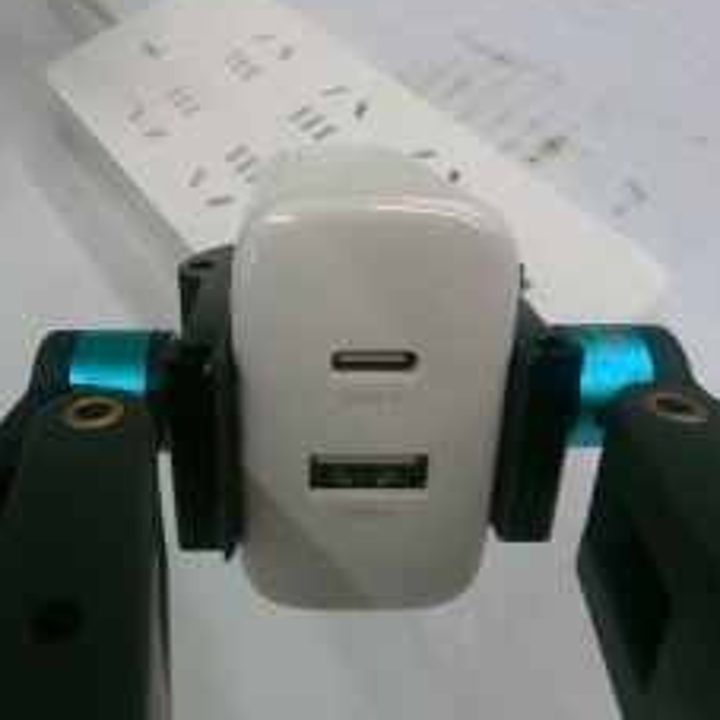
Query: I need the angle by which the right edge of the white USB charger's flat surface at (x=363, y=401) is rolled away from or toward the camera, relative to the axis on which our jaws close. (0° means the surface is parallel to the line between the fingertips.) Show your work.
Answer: Normal (right, down, forward): (0.08, 0.35, -0.93)
Line between the fingertips: (0.99, 0.00, 0.11)
Result: 1° toward
